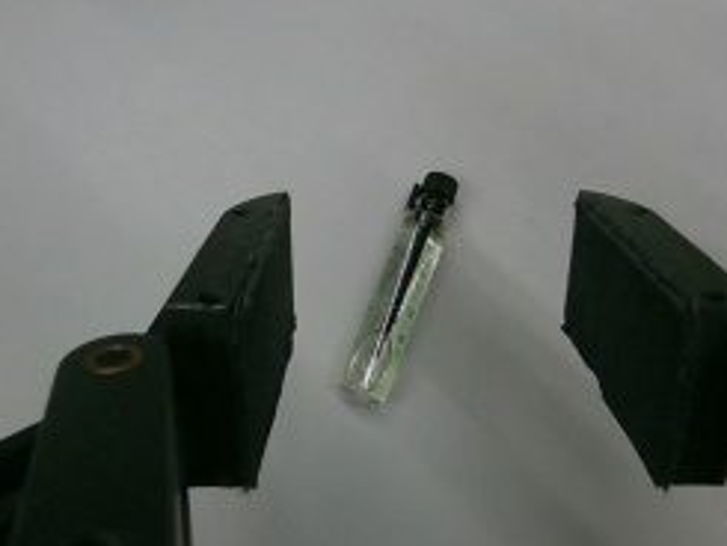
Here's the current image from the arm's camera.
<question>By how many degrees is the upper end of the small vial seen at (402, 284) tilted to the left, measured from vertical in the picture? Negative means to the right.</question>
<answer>-19</answer>
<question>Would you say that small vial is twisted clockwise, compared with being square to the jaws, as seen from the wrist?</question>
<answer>yep</answer>
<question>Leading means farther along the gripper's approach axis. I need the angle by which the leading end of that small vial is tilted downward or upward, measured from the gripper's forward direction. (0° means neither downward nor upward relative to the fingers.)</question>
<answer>up by 51 degrees</answer>
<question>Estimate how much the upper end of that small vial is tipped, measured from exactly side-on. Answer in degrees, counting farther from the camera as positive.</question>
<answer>15</answer>
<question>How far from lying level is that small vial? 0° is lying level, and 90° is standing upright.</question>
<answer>3 degrees</answer>
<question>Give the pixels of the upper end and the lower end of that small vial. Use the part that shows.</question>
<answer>(441, 172) and (362, 400)</answer>
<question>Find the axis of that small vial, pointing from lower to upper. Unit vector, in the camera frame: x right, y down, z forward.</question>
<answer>x=0.34, y=-0.91, z=0.24</answer>
